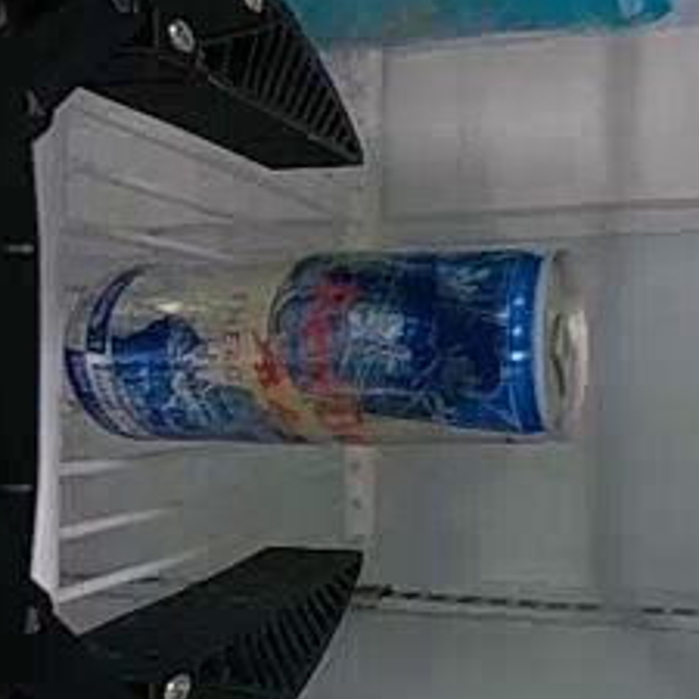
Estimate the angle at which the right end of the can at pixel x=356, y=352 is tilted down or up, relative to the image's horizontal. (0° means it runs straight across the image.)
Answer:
2° up
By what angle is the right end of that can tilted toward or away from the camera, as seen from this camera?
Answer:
36° toward
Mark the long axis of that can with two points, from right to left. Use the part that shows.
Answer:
x=586, y=343 and x=66, y=363
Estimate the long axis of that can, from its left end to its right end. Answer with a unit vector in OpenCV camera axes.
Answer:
(0.85, -0.04, -0.53)
